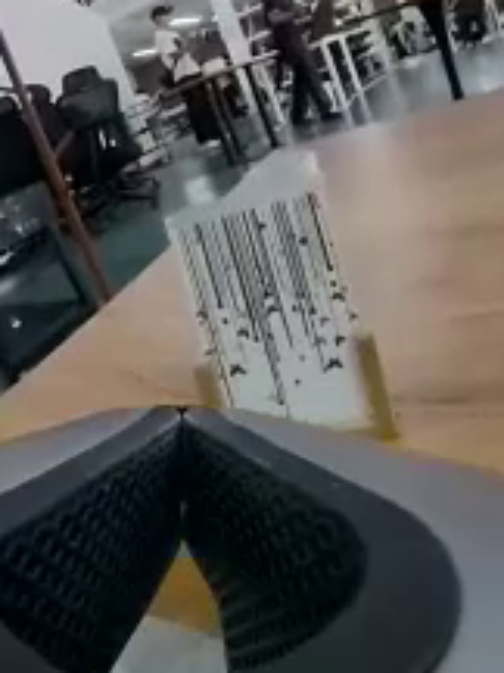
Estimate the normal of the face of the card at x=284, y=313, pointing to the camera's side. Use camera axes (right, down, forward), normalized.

[-0.21, 0.31, -0.93]

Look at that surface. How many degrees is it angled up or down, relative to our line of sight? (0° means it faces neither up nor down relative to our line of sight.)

Down by 16°

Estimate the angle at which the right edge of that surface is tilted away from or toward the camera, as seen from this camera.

Toward the camera by 8°

